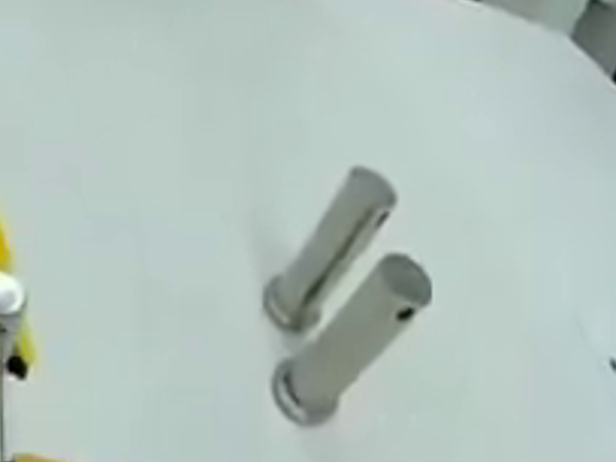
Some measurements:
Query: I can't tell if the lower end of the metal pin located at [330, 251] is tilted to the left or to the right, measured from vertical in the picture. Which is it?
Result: to the left
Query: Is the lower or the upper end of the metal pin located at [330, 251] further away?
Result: the lower end
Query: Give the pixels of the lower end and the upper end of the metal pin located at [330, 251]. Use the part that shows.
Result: [276, 323] and [380, 177]
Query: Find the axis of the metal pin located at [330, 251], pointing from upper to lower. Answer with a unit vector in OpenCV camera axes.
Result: (-0.47, 0.68, 0.57)
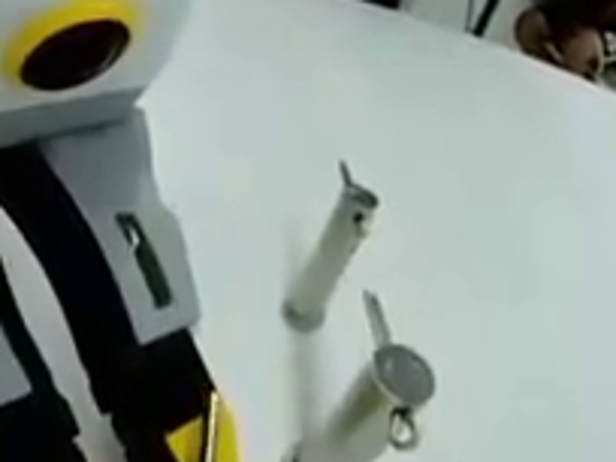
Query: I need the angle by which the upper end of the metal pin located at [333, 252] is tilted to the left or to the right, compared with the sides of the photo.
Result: 28° to the right
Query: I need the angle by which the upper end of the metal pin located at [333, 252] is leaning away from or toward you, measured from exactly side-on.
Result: 38° toward me
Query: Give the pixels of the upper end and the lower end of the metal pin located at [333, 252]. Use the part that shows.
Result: [371, 178] and [293, 327]
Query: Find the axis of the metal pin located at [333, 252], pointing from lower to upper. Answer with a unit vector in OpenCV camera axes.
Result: (0.35, -0.72, -0.60)
